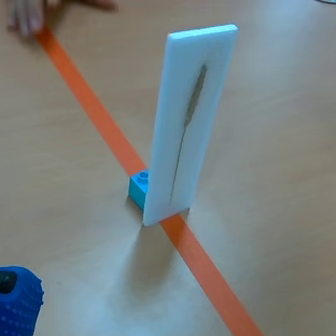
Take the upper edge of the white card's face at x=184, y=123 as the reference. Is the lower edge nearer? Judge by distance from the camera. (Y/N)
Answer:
N
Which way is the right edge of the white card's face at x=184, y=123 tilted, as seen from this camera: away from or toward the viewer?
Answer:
Away.
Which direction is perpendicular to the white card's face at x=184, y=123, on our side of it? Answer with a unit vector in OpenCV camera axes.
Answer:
x=0.60, y=0.58, z=-0.55
